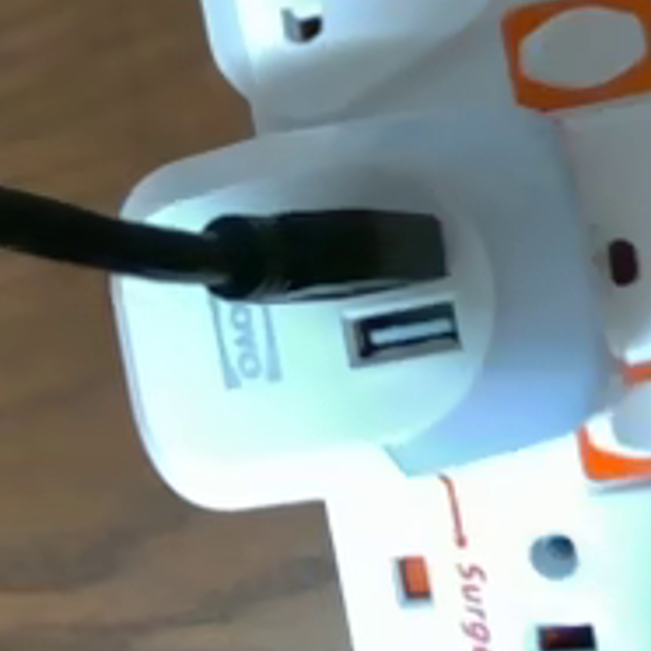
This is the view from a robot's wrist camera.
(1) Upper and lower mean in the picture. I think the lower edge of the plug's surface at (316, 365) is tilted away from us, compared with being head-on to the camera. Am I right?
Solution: Yes
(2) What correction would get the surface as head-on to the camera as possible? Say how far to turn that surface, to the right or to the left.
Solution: Turn it right by 25 degrees
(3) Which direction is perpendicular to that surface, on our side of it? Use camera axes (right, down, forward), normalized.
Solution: (-0.41, 0.15, -0.90)
